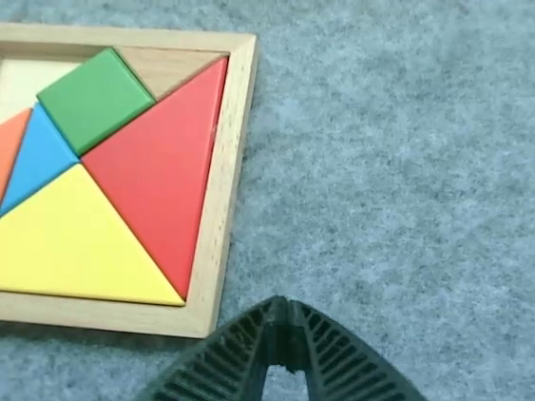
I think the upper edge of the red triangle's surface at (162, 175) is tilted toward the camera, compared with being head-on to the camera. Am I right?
no
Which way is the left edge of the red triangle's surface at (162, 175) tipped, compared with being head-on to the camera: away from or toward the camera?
away from the camera
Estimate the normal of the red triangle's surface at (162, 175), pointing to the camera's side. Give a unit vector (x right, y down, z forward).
[-0.12, -0.34, -0.93]
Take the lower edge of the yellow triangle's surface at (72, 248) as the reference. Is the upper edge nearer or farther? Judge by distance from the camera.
farther
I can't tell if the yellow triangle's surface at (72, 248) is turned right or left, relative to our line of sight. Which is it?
left
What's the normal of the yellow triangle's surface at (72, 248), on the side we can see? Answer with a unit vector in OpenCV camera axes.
[-0.13, -0.33, -0.93]
